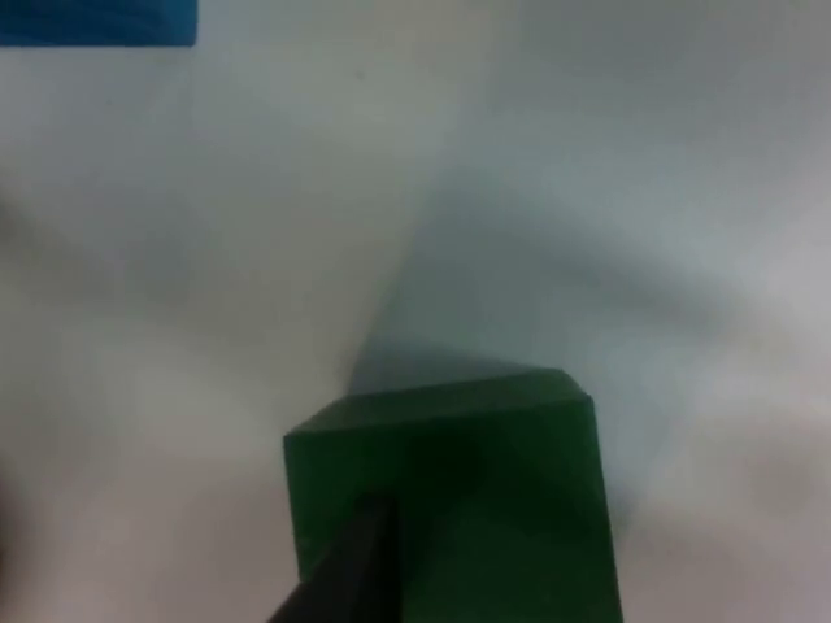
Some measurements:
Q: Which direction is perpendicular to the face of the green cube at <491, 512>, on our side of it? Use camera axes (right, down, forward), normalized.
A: (-0.08, 0.03, -1.00)
